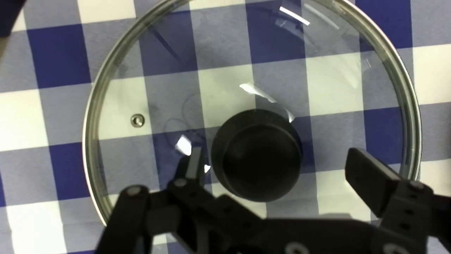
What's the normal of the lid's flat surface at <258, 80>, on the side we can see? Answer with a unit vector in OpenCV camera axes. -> (-0.01, 0.09, -1.00)
